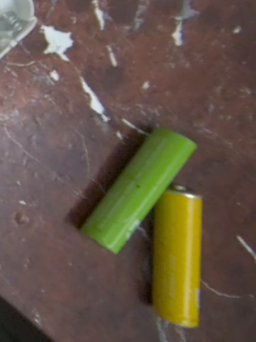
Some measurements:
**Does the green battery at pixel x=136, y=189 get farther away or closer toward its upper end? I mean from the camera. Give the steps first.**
Ends: upper x=178, y=133; lower x=97, y=242
Axis, lower to upper (right, down, forward): x=0.51, y=-0.83, z=0.22
Result: farther away

